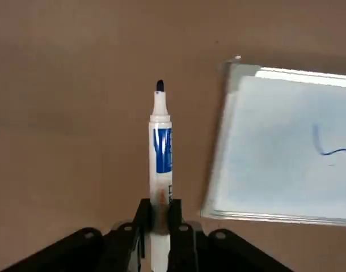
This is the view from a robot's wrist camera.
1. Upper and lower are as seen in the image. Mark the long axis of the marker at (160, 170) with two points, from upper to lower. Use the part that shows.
(160, 80) and (160, 271)
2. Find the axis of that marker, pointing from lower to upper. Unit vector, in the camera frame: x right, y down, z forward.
(0.00, -1.00, -0.03)
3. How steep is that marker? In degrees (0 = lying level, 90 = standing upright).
19 degrees
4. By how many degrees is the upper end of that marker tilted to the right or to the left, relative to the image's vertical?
0 degrees
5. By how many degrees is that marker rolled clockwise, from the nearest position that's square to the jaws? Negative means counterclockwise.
0
